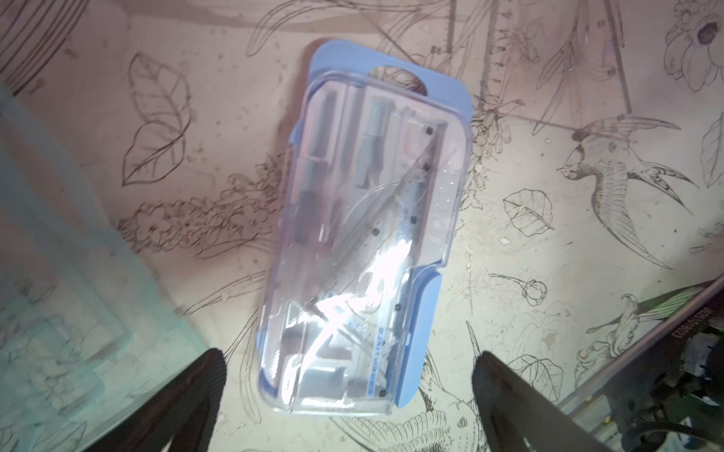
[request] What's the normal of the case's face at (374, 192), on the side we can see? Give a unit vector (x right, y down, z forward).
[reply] (0.15, 0.16, -0.97)
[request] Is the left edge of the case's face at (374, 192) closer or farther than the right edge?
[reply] Closer.
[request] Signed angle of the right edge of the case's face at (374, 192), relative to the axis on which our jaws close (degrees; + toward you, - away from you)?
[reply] -6
